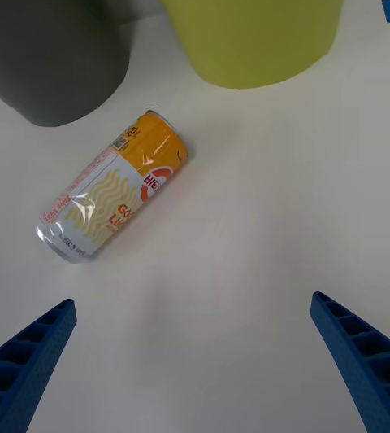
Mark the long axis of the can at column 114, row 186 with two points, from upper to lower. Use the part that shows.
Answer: column 173, row 127 and column 53, row 249
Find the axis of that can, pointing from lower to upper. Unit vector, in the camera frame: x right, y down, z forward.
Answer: x=0.67, y=-0.73, z=0.13
